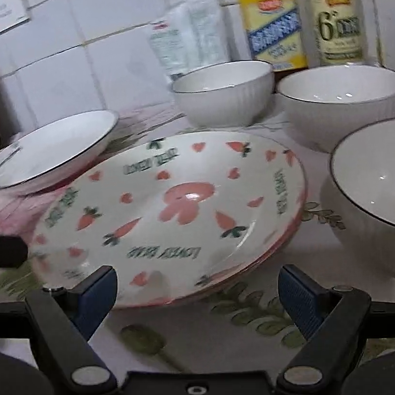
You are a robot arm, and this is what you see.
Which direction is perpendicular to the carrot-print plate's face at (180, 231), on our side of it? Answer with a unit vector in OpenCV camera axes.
x=-0.26, y=-0.80, z=-0.53
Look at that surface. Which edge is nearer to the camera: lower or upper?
lower
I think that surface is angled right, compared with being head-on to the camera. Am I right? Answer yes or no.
no
